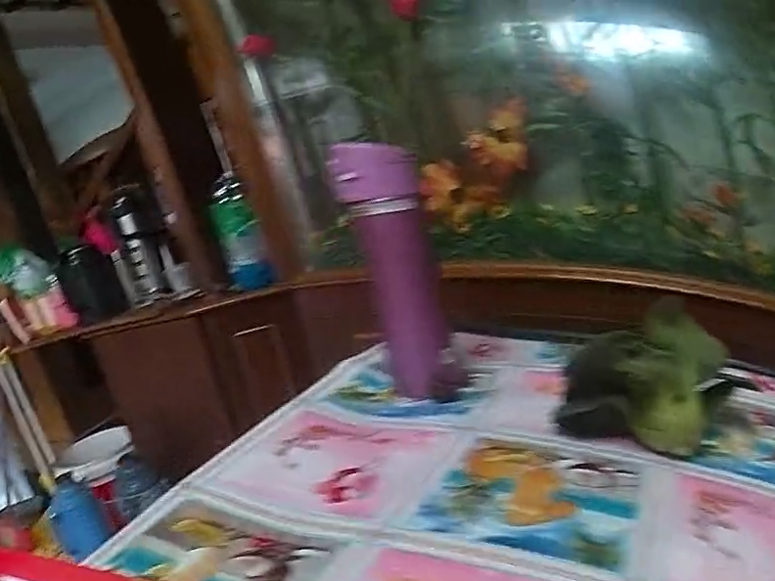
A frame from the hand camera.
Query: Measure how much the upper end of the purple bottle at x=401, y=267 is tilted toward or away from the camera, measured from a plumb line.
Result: 0°
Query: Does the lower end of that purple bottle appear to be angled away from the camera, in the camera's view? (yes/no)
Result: yes
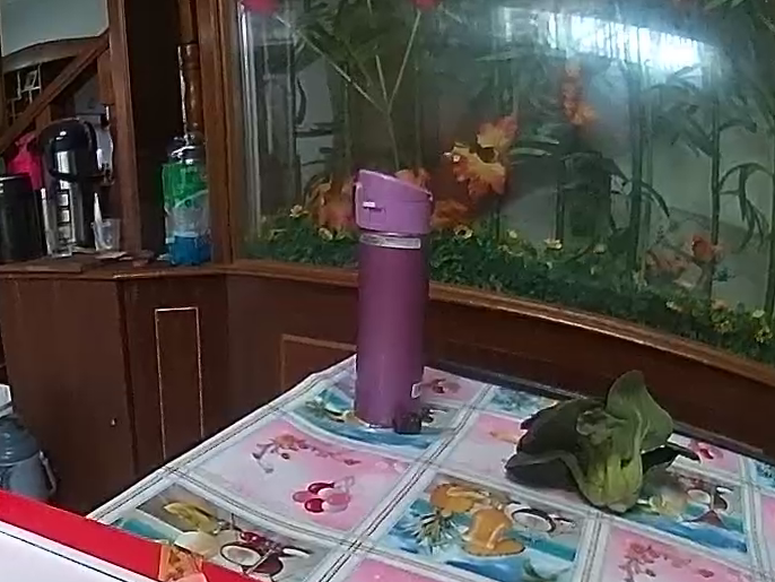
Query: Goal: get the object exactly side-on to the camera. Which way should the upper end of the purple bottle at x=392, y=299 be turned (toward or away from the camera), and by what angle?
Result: turn it 12° away from the camera
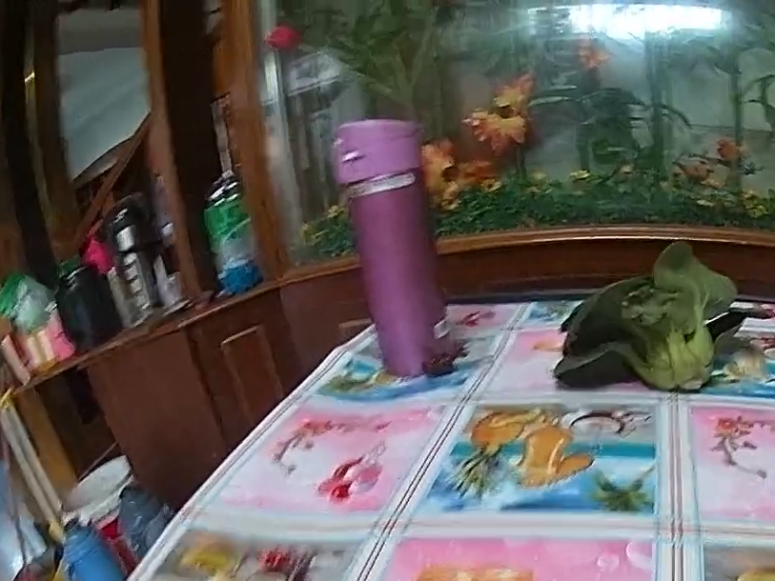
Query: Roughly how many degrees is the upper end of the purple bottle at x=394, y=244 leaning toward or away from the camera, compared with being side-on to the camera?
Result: 8° toward
